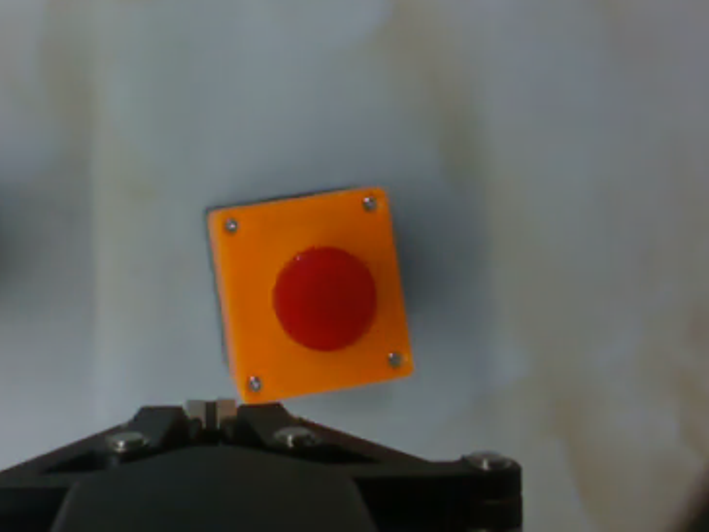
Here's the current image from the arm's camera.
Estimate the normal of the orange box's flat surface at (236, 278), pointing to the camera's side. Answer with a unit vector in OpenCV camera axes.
x=0.20, y=-0.04, z=-0.98

